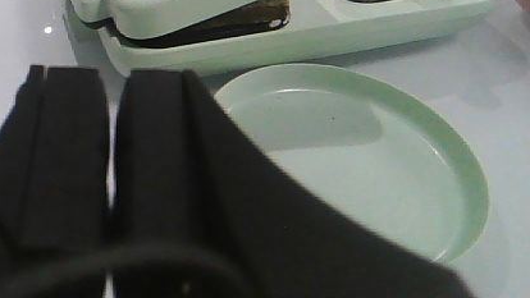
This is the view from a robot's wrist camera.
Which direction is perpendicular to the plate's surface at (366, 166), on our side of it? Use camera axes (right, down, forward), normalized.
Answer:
x=0.13, y=-0.70, z=-0.70
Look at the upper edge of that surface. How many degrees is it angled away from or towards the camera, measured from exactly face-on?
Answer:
away by 45°
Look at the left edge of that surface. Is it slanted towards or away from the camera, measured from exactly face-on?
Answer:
towards
